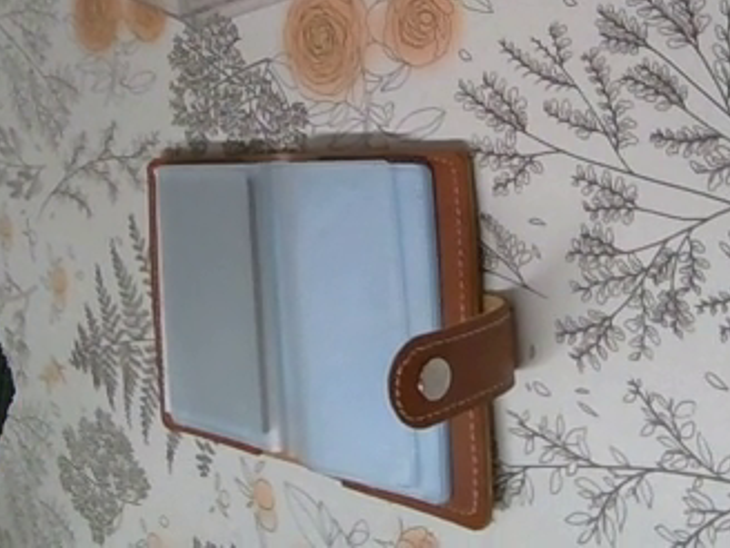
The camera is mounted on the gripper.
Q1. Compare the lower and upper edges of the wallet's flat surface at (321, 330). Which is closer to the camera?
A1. Upper.

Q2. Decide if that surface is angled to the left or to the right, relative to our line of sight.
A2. Left.

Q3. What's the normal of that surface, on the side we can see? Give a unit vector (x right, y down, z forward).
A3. x=-0.68, y=0.21, z=-0.70

